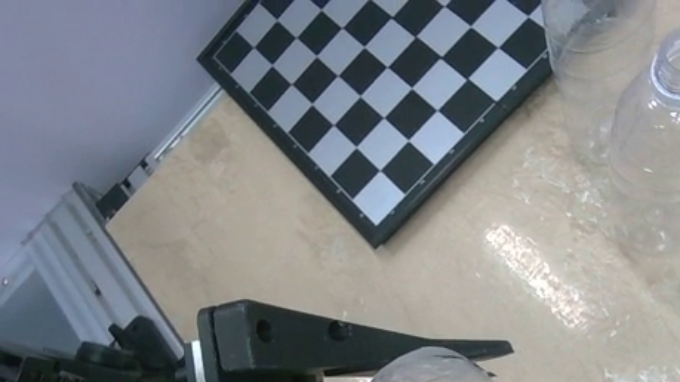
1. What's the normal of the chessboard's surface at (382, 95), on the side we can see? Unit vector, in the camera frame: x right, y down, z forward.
x=-0.45, y=-0.41, z=-0.79
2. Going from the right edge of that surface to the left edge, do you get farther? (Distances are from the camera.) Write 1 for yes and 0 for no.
1
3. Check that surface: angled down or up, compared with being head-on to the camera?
Up
